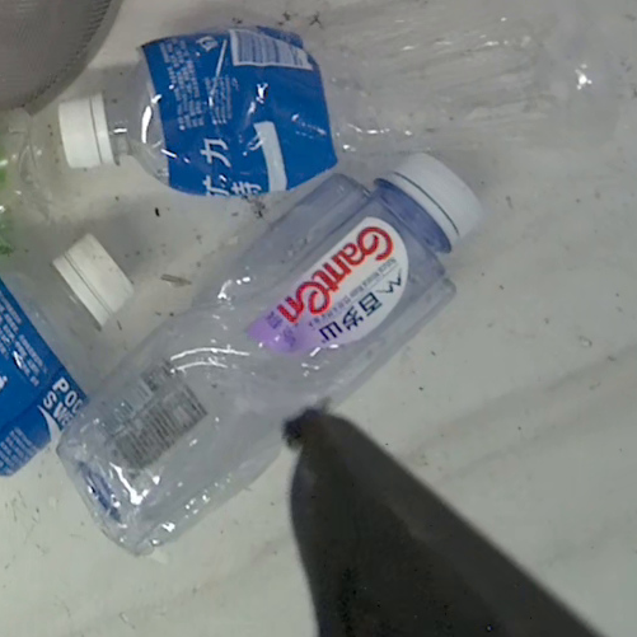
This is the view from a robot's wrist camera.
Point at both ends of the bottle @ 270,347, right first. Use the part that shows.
460,179 and 88,508

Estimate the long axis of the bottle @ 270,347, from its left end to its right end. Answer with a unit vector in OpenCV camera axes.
x=0.74, y=-0.67, z=0.04

